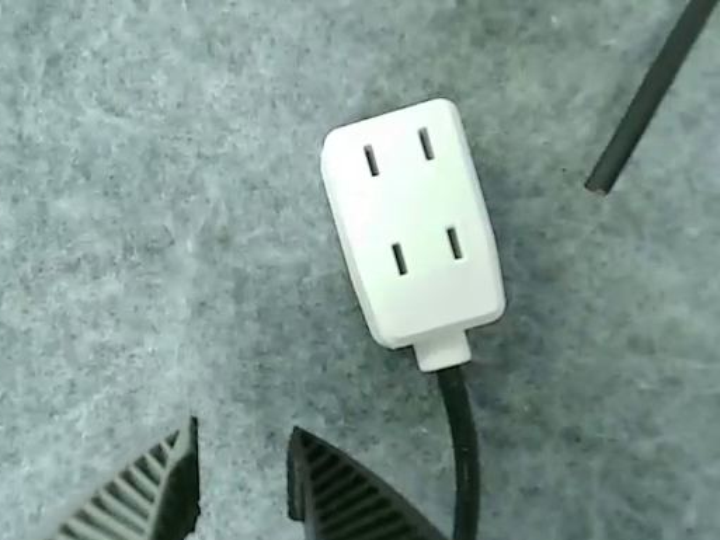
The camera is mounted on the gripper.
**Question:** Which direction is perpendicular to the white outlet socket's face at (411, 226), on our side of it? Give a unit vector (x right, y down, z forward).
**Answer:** x=0.10, y=-0.09, z=-0.99

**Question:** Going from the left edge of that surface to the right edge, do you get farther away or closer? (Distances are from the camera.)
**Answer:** farther away

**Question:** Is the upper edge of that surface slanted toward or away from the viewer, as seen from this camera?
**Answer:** away

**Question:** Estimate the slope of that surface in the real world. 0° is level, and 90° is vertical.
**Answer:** 0 degrees

